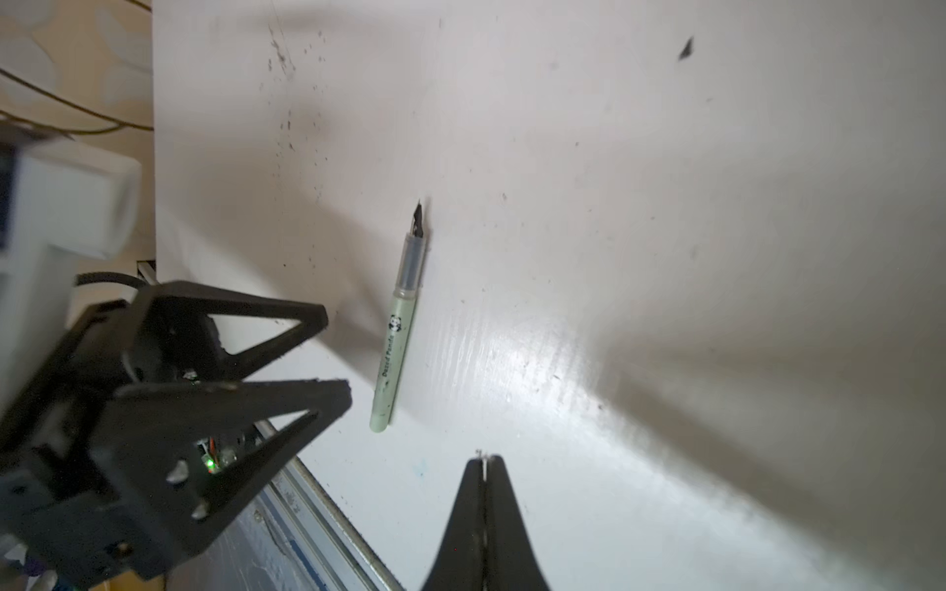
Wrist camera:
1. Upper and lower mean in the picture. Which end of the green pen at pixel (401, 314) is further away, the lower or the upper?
lower
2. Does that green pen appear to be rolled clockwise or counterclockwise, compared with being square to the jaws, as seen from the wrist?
CW
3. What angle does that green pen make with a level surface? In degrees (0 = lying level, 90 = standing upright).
0°
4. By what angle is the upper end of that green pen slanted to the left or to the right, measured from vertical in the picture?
right by 11°
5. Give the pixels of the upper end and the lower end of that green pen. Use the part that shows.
(423, 204) and (378, 432)
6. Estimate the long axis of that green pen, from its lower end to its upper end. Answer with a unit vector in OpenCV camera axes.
(0.25, -0.92, -0.30)
